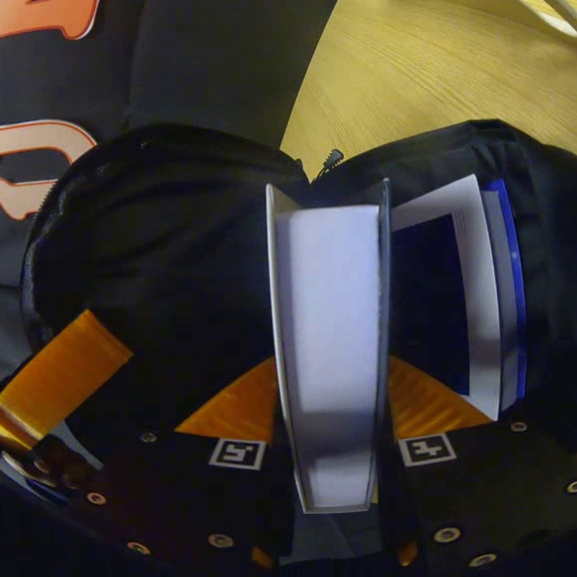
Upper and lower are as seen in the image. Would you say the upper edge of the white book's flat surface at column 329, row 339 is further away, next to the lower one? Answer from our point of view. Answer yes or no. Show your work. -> Normal (right, down, forward): (-0.22, 0.08, -0.97)
Result: No
